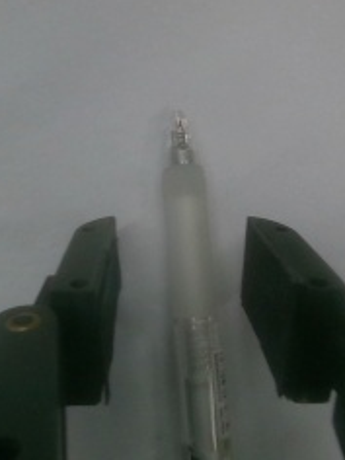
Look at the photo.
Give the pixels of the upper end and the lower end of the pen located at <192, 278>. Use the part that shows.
<177, 114> and <208, 459>

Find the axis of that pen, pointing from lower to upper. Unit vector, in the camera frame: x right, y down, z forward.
(-0.08, -0.98, 0.19)

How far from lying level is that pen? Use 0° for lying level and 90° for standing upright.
4°

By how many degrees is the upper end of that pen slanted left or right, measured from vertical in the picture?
5° left

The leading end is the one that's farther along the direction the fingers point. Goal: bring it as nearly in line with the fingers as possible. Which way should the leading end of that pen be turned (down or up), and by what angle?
turn it 61° down

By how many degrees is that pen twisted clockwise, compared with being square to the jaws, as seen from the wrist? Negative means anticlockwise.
-4

